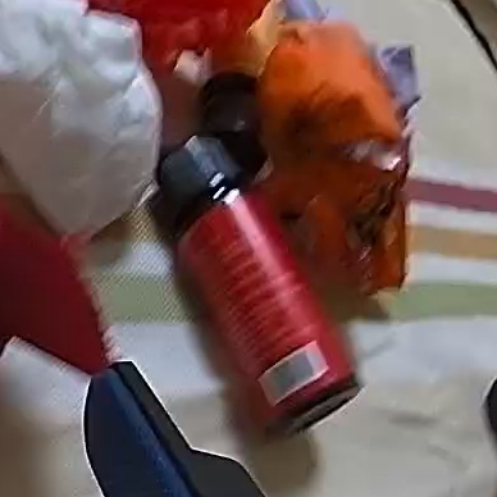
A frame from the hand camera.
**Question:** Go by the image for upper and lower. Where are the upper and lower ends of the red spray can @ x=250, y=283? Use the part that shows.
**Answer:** x=175, y=148 and x=316, y=421

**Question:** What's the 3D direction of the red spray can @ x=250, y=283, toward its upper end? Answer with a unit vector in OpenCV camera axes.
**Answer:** (-0.46, -0.78, 0.42)

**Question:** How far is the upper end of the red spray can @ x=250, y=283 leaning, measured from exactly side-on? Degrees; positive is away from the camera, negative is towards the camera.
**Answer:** 24

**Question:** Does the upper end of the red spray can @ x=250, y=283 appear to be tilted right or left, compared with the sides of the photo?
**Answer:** left

